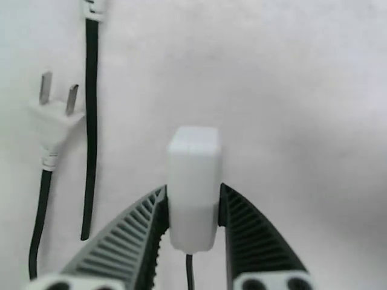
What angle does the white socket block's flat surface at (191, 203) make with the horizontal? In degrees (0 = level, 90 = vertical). 12°.
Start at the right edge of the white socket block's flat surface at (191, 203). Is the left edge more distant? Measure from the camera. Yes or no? Yes.
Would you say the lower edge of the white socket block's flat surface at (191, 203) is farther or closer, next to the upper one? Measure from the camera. Farther.
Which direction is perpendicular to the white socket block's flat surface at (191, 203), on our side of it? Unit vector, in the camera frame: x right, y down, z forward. (-0.13, 0.41, -0.90)
